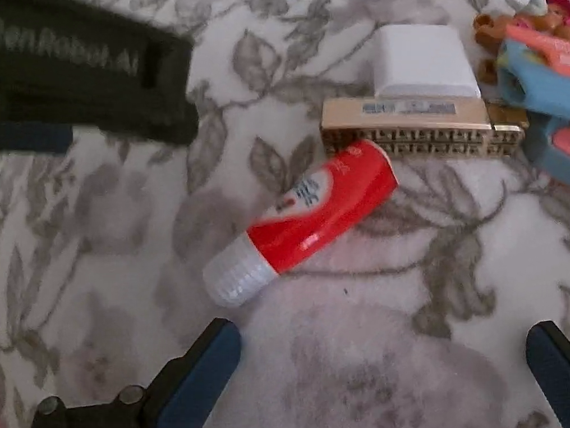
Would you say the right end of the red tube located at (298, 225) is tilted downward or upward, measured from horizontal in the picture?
Up
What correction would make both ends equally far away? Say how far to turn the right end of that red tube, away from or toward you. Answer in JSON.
{"turn": "away", "degrees": 7}
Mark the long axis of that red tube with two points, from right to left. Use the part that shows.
(389, 156) and (210, 296)
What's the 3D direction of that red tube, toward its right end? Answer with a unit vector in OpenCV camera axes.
x=0.78, y=-0.61, z=-0.12
